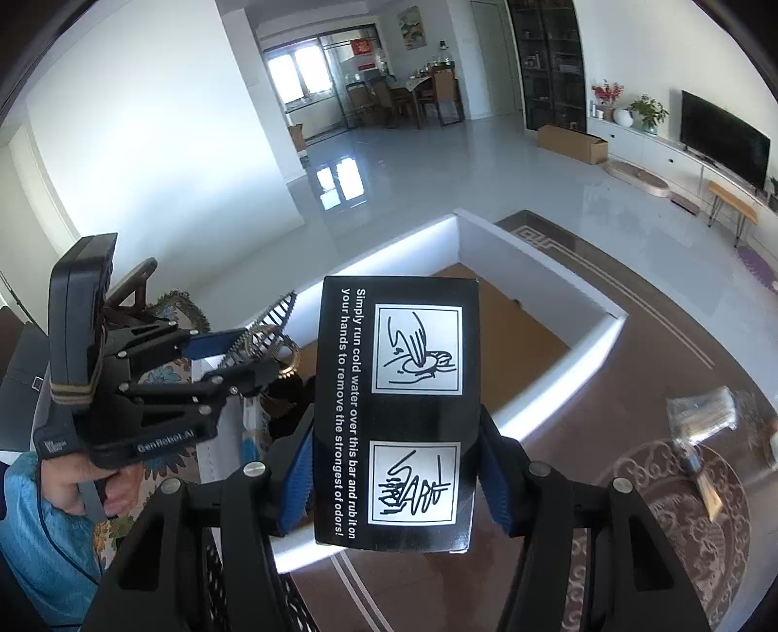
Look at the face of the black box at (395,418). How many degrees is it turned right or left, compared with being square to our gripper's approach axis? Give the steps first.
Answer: Normal (right, down, forward): x=-0.04, y=-0.26, z=-0.96
Fingers: x=0.02, y=-0.20, z=0.98
Result: 2 deg left
